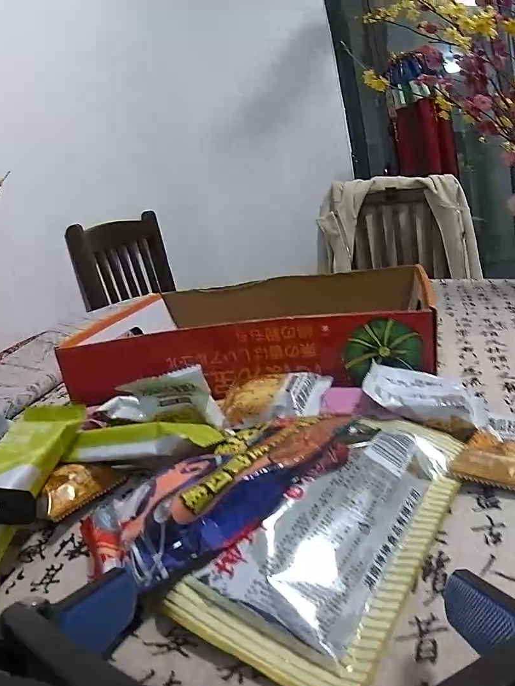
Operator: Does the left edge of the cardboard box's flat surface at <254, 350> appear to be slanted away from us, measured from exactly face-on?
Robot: Yes
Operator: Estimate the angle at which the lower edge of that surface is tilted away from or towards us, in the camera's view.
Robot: 21 degrees away
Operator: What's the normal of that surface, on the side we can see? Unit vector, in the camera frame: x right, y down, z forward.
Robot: (-0.26, 0.33, -0.91)
